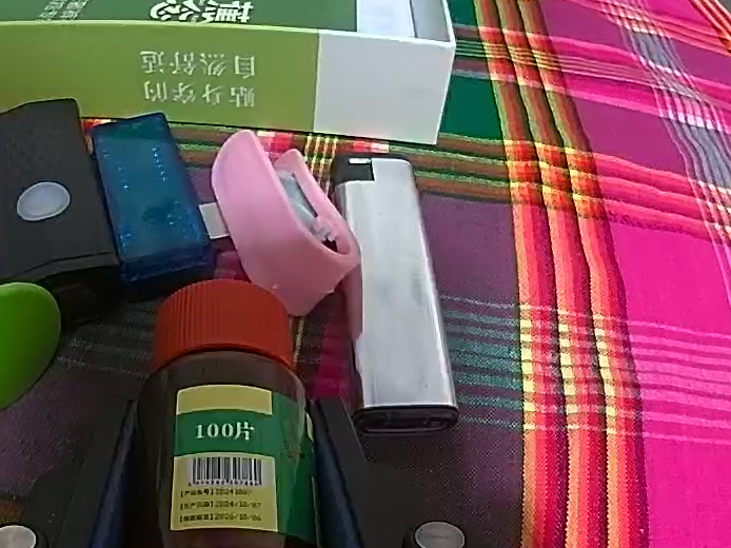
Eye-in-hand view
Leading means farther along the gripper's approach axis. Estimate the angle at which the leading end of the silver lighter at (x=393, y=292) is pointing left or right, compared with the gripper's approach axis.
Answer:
Right by 6 deg.
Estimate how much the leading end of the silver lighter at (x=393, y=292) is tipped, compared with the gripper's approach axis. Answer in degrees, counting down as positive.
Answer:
-35
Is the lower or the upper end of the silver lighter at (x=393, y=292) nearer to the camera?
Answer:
The lower end.
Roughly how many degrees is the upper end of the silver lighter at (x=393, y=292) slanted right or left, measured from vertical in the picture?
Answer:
Left by 6 deg.
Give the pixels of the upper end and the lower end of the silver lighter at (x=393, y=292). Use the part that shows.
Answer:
(x=375, y=150) and (x=406, y=435)
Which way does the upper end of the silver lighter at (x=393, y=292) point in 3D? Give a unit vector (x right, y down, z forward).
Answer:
x=-0.07, y=-0.78, z=0.62
